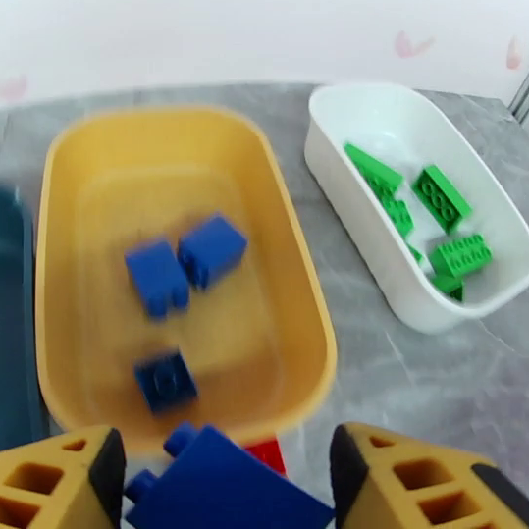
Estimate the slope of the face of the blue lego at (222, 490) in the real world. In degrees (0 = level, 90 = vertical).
13°
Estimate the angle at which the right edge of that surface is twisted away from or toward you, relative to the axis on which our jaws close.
away by 1°
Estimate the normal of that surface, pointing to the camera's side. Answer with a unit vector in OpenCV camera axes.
[0.10, -0.33, -0.94]
